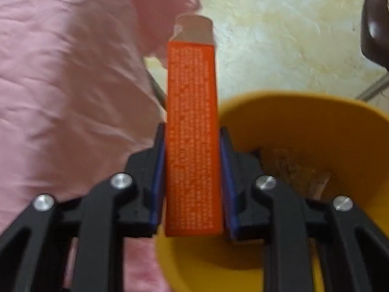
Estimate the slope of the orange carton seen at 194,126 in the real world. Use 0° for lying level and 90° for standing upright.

3°.

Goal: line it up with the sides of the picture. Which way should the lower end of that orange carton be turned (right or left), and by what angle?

Turn it left by 3°.

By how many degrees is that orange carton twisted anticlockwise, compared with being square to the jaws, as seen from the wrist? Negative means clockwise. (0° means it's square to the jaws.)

3

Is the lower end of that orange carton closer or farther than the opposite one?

Closer.

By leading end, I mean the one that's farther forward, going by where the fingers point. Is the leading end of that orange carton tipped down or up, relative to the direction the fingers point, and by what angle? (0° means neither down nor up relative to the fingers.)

Up by 50°.

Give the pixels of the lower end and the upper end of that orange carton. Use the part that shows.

199,236 and 188,14

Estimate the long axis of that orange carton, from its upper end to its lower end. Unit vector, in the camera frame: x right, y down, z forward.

x=0.04, y=0.99, z=-0.17

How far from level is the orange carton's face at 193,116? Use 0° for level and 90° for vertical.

16°.

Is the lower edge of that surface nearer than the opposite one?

Yes.

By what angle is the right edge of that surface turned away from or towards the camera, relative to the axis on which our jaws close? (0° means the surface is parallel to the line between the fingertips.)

Away by 4°.

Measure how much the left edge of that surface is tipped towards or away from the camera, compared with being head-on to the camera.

Towards by 4°.

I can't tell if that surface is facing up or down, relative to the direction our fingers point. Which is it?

Up.

